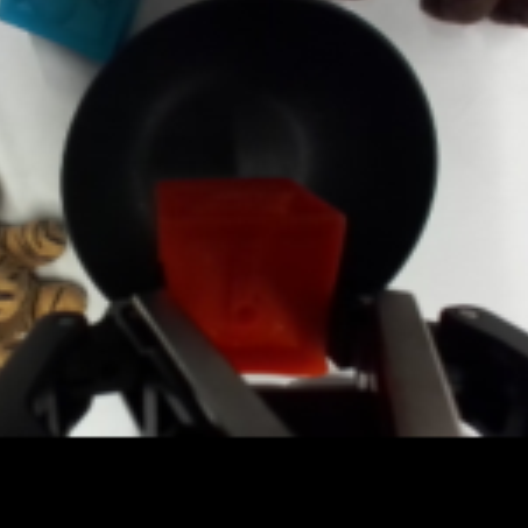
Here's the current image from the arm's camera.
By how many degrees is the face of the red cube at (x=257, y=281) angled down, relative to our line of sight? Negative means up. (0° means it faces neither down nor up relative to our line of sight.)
23

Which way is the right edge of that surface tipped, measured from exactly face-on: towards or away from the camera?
Away.

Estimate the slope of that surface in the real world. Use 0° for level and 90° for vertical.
3 degrees.

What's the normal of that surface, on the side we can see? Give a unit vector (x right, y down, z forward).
[0.18, 0.35, -0.92]

